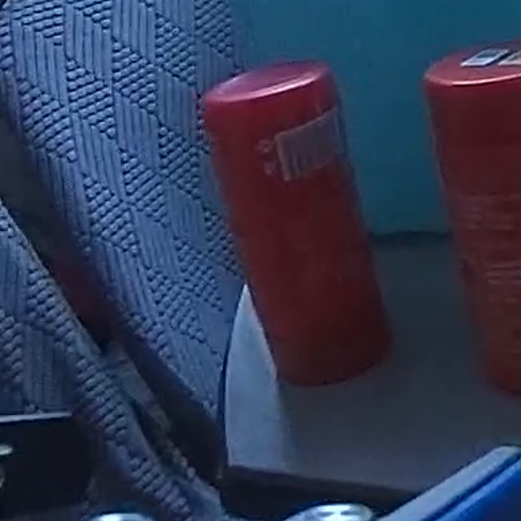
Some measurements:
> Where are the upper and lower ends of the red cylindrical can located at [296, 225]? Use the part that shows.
[266, 66] and [335, 381]
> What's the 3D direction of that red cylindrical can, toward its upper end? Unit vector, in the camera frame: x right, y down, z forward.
[-0.23, -0.89, -0.38]
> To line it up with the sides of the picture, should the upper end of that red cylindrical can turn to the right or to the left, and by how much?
turn it right by 12 deg
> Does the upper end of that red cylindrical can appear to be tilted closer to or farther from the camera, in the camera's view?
closer
